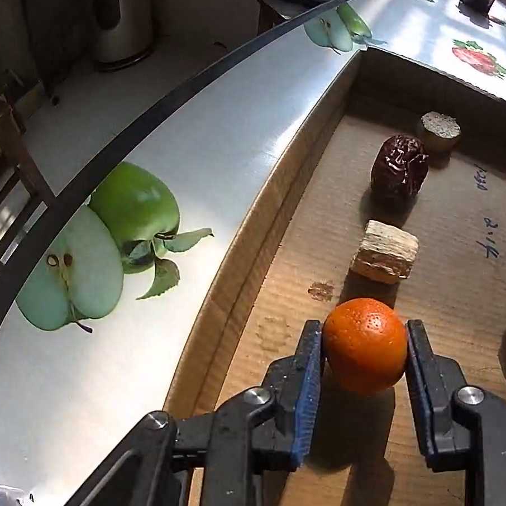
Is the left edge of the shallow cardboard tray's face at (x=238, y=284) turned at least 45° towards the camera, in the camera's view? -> Yes.
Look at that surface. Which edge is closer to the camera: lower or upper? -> The upper edge.
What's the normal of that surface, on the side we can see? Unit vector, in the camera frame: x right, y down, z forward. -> x=0.89, y=0.23, z=-0.39
